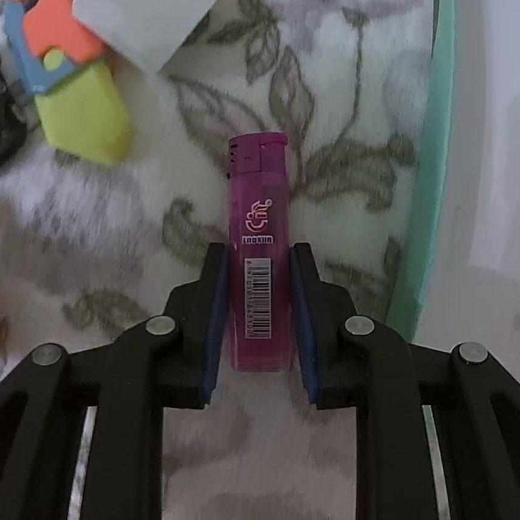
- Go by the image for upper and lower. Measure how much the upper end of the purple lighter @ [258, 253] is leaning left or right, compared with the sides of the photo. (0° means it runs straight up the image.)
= 2 degrees left
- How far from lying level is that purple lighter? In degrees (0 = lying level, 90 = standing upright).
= 3 degrees
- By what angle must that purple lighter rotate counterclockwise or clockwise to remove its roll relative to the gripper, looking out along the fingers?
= turn it 2 degrees clockwise
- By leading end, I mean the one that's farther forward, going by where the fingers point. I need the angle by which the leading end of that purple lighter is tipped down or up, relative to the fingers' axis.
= 58 degrees up
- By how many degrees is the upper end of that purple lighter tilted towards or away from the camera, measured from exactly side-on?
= 3 degrees away from the camera
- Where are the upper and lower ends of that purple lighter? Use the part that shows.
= [254, 132] and [262, 372]
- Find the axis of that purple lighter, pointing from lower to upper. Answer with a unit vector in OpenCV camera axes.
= x=-0.04, y=-1.00, z=0.02
